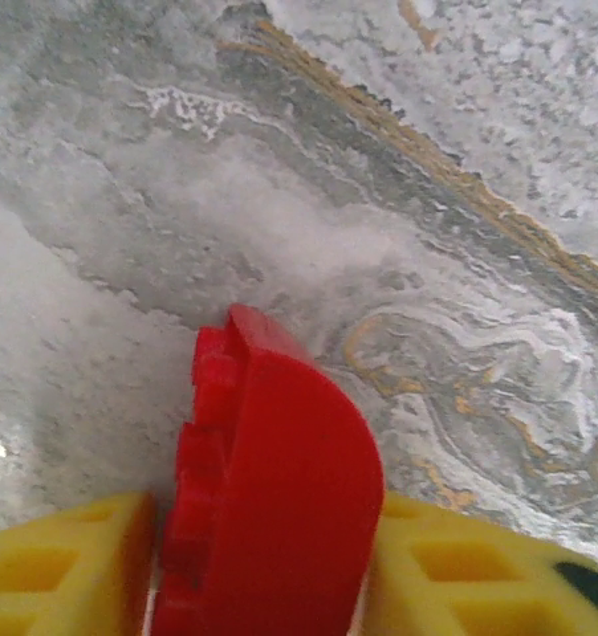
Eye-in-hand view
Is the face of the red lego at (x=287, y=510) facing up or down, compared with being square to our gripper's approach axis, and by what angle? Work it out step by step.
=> Normal (right, down, forward): x=0.19, y=0.16, z=-0.97
Fingers: x=-0.10, y=-0.43, z=0.90
Result: 16° up.
